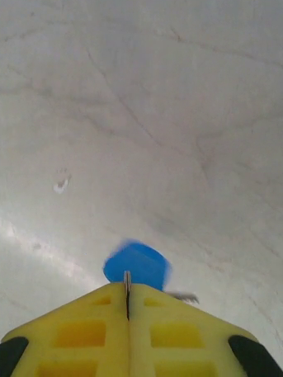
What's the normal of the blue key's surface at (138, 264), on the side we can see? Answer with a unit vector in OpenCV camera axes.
x=-0.10, y=0.07, z=-0.99

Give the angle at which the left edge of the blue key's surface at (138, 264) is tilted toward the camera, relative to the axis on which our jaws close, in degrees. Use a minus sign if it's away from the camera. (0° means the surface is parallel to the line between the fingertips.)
-9

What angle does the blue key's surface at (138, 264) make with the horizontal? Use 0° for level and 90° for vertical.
0°.

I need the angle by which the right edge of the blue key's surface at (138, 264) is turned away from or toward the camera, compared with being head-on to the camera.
7° toward the camera.

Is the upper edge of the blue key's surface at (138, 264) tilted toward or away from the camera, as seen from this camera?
Toward the camera.

